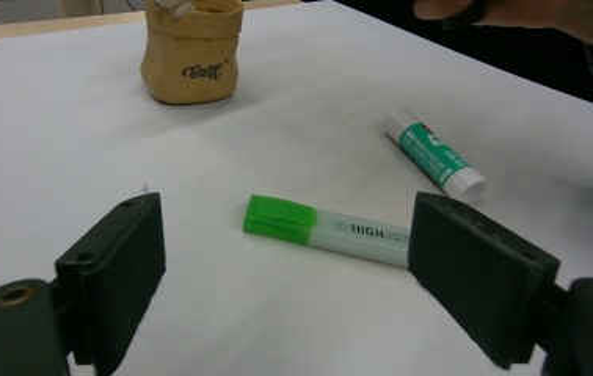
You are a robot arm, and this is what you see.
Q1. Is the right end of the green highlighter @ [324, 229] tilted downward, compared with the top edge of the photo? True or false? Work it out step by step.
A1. Ends: right [410, 250]; left [246, 211]
Result: True.

